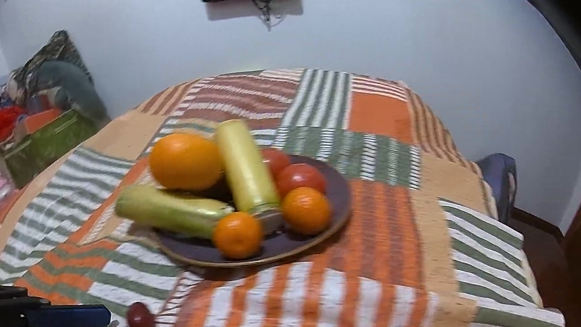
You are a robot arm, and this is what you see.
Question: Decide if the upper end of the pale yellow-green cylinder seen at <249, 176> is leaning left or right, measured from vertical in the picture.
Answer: left

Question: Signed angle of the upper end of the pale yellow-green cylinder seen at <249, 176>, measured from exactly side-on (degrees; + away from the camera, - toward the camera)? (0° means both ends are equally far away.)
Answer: 33

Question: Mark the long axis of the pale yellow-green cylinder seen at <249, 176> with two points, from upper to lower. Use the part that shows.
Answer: <226, 120> and <270, 233>

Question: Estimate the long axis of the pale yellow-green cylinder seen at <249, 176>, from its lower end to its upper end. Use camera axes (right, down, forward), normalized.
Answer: [-0.35, -0.79, 0.51]

